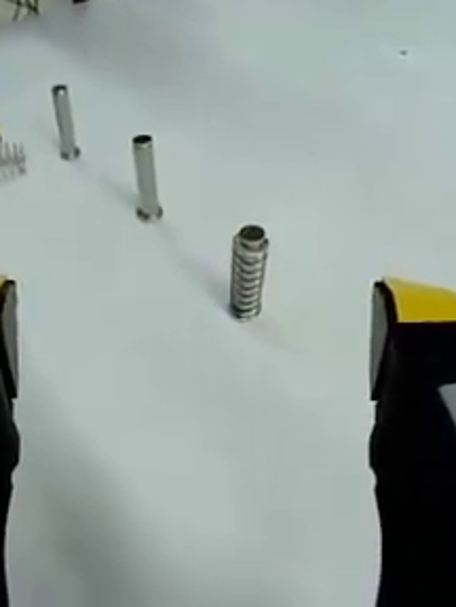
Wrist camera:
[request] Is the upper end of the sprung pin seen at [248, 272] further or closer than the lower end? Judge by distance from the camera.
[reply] Closer
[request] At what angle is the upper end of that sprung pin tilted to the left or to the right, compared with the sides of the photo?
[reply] Right by 5 deg
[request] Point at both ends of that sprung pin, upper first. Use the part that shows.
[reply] [252, 224] and [243, 319]
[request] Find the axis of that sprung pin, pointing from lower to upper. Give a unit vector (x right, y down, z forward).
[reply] x=0.03, y=-0.61, z=-0.79
